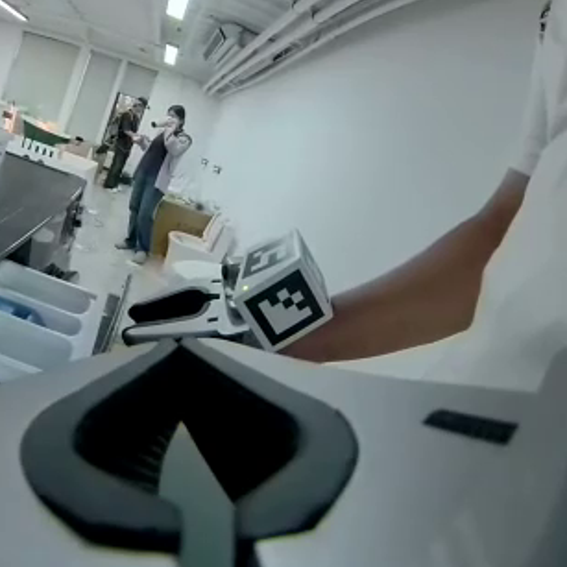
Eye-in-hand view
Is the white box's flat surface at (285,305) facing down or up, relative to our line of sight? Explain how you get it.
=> Normal (right, down, forward): [0.27, 0.38, -0.89]
Result: down
